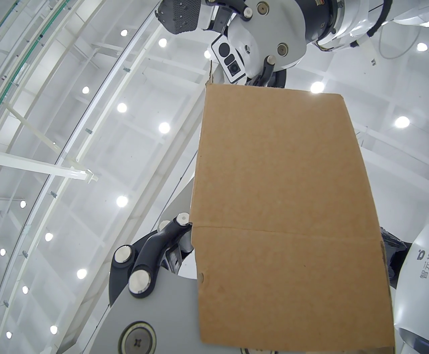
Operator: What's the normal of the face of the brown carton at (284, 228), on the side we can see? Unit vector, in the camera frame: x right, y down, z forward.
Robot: (-0.01, -0.37, -0.93)
